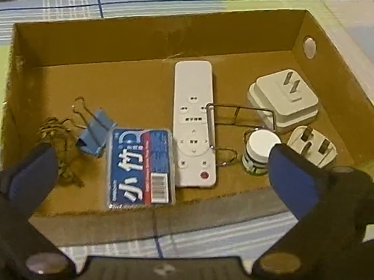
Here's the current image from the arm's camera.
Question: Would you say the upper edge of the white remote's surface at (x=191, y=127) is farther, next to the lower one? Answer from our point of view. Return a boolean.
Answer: True

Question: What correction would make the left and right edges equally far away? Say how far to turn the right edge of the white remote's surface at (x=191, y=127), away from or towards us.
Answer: Turn it 2 degrees towards us.

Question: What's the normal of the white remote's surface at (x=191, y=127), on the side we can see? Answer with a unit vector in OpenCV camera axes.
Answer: x=0.02, y=-0.52, z=-0.86

